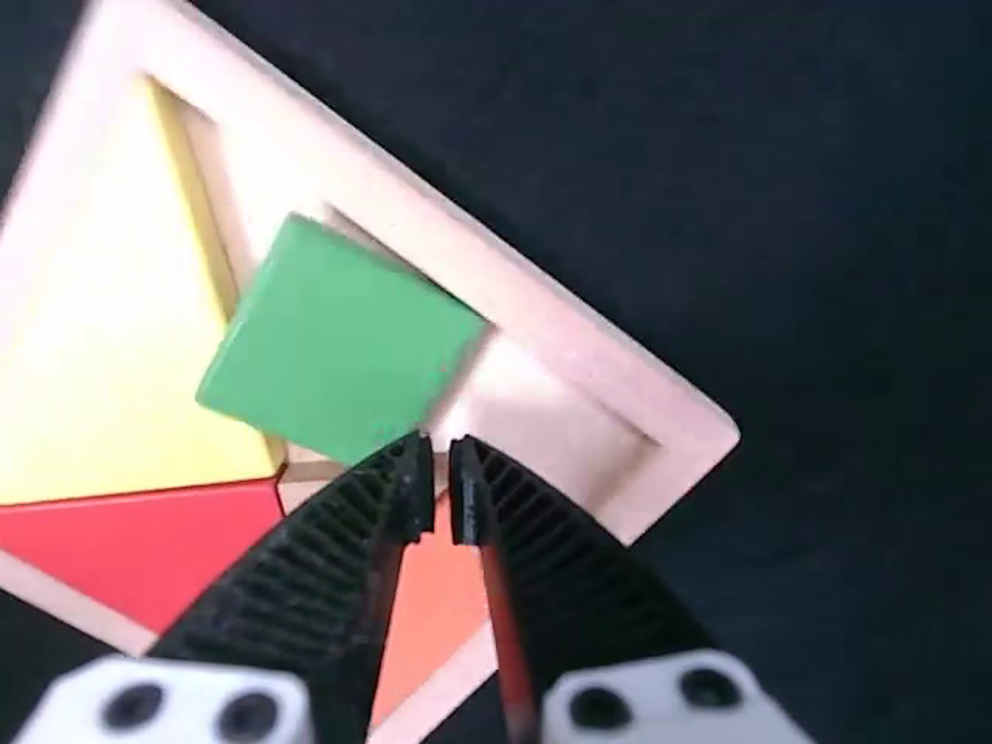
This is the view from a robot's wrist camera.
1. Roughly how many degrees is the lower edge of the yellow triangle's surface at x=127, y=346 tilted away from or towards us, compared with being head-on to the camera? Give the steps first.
Normal (right, down, forward): (-0.02, 0.41, -0.91)
Result: Away by 25°
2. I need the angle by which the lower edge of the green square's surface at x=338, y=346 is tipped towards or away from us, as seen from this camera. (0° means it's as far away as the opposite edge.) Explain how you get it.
Normal (right, down, forward): (0.06, 0.44, -0.90)
Result: Away by 24°
